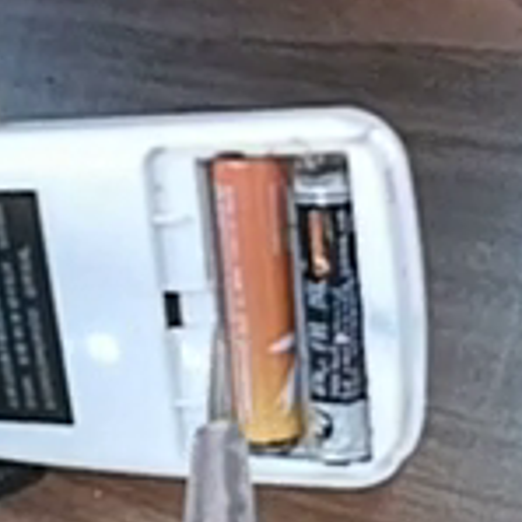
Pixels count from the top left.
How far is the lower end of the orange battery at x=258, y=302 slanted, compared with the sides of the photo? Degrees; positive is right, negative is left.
6

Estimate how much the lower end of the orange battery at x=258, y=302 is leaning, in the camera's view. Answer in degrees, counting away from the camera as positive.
17

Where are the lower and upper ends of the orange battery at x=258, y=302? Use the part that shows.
x=273, y=447 and x=243, y=156

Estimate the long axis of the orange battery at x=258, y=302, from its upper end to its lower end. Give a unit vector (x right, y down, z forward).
(0.10, 0.96, 0.26)

